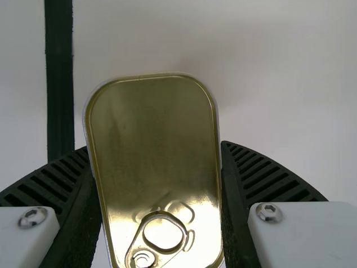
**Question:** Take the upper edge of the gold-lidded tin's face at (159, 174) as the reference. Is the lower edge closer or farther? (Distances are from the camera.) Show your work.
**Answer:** Normal (right, down, forward): (0.09, 0.09, -0.99)
Result: farther

